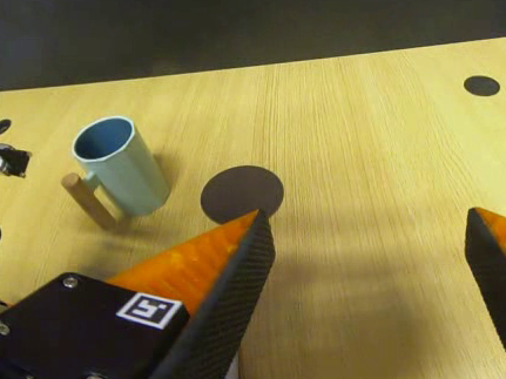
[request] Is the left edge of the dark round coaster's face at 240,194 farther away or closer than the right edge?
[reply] Farther away.
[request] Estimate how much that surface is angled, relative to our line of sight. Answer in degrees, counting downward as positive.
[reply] -39
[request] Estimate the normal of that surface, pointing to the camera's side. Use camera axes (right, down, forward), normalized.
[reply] [-0.24, -0.62, -0.75]
